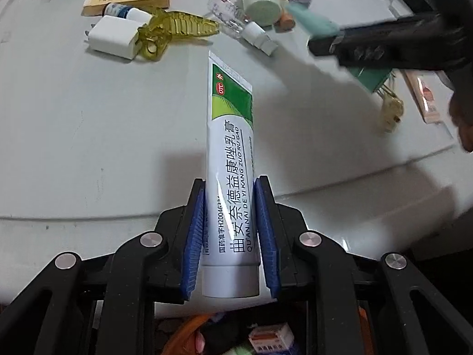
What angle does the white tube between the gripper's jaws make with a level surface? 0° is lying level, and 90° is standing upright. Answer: 2°
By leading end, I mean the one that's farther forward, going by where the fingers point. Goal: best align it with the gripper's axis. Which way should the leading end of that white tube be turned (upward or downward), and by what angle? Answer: Turn it 44° downward
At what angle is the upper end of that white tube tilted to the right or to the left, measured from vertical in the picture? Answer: 1° to the left
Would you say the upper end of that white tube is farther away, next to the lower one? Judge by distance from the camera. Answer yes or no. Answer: Yes
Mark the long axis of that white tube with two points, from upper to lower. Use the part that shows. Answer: (228,52) and (232,297)
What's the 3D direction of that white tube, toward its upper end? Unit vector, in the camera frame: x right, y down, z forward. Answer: x=-0.03, y=-0.94, z=0.33
